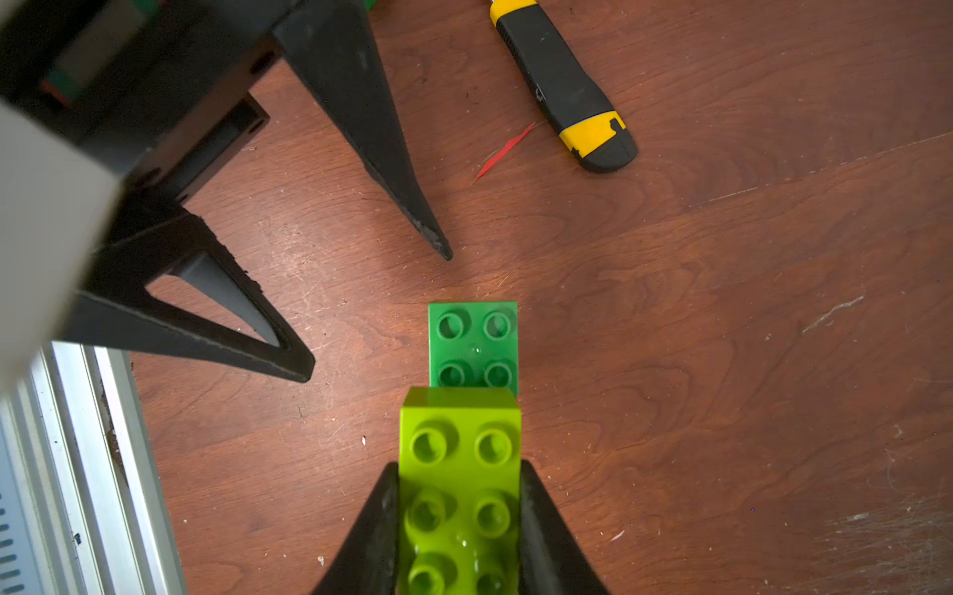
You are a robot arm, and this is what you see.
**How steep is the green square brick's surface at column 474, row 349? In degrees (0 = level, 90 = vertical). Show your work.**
Normal (right, down, forward): [0.13, -0.08, -0.99]
Up: [0.05, 0.04, -1.00]
Result: 9 deg

